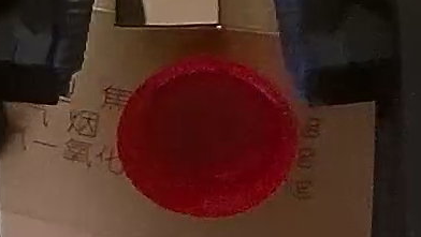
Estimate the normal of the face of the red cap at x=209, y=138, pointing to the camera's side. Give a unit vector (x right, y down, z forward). x=-0.11, y=0.11, z=-0.99
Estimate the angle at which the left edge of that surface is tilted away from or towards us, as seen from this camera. Away from us by 7 degrees
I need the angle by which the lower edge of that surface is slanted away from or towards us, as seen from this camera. Away from us by 8 degrees
